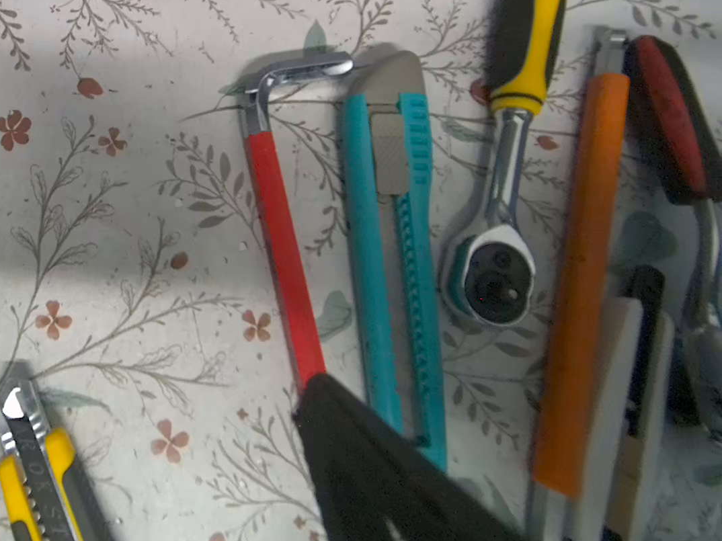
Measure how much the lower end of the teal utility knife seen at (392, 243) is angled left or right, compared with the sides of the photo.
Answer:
4 degrees right.
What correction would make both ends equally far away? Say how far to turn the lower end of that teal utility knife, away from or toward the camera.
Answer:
Turn it 2 degrees toward the camera.
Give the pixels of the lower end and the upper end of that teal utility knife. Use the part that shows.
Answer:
(406, 460) and (378, 54)
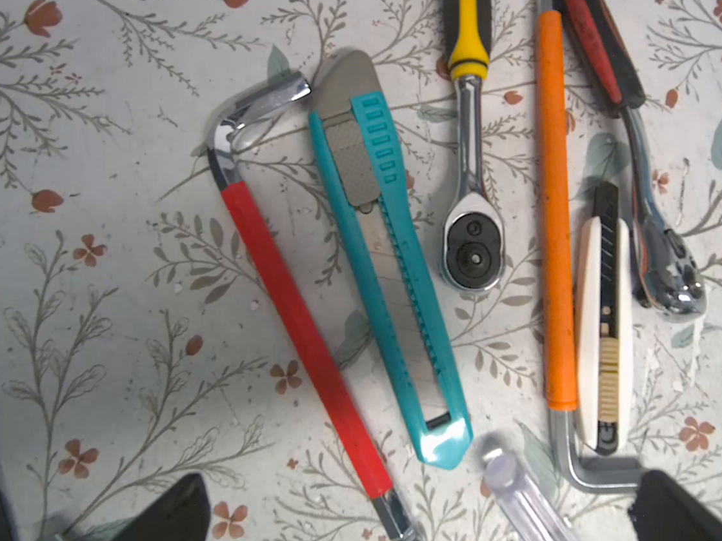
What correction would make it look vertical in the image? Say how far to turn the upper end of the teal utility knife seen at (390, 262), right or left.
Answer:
Turn it 16 degrees right.
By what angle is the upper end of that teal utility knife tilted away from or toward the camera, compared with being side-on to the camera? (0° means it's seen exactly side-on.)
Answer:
0 degrees.
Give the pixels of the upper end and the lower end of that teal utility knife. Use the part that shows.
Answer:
(333, 56) and (448, 470)
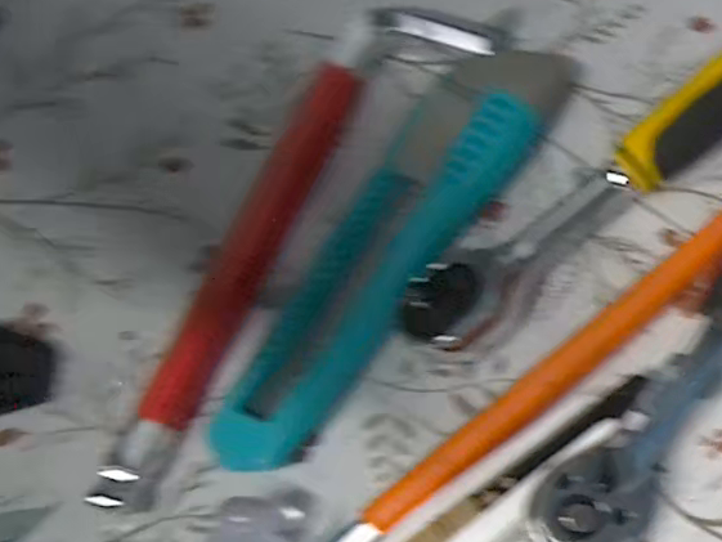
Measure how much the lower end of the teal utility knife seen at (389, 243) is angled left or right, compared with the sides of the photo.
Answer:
35 degrees left.
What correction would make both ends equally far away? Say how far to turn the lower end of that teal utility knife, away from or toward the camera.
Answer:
Turn it 3 degrees away from the camera.
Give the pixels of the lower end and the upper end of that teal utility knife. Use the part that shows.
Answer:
(231, 469) and (537, 32)
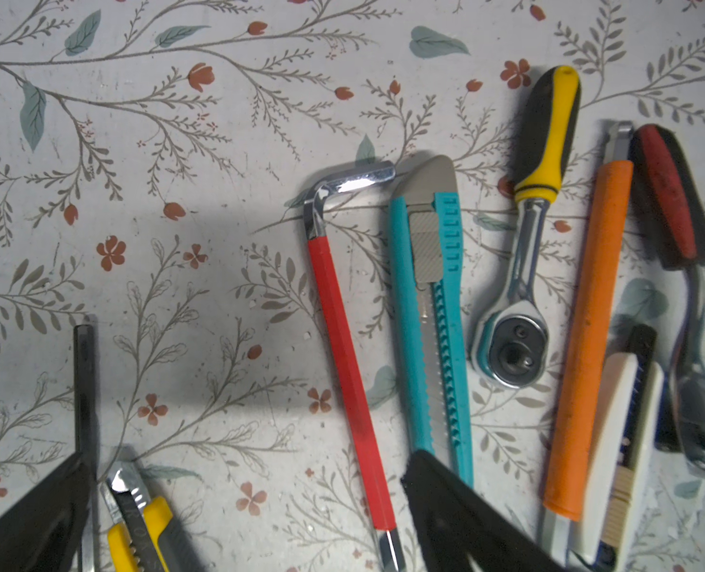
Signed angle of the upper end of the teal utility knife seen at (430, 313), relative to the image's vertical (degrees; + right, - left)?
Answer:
-4
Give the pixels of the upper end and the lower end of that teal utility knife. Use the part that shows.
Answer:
(420, 160) and (441, 480)
